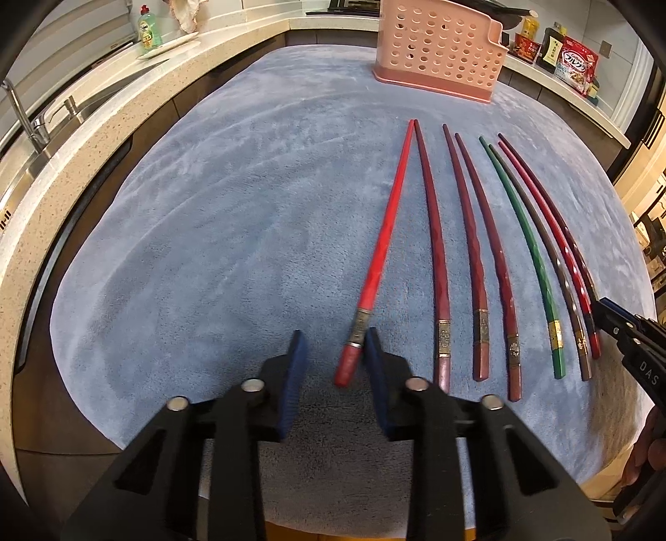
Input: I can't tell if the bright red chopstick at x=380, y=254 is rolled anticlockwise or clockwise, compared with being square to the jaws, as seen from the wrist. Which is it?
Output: clockwise
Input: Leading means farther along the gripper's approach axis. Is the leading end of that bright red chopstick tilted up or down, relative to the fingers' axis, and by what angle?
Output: up by 48°
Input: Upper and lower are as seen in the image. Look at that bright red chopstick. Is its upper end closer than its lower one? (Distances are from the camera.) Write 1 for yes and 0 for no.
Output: 0
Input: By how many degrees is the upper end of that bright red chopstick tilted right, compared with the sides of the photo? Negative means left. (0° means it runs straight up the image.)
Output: 15
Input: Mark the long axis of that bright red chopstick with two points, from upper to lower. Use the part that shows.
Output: x=412, y=119 and x=340, y=387
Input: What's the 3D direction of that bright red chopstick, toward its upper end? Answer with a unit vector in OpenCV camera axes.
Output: [0.31, -0.85, 0.43]
